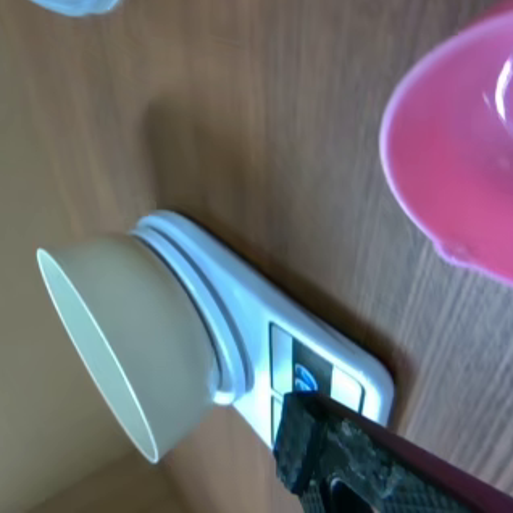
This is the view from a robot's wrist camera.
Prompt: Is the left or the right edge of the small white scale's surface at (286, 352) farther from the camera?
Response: The left edge

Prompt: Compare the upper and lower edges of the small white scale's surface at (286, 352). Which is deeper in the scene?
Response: The lower edge

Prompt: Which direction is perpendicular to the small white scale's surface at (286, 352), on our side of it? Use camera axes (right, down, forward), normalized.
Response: x=-0.70, y=0.51, z=-0.50

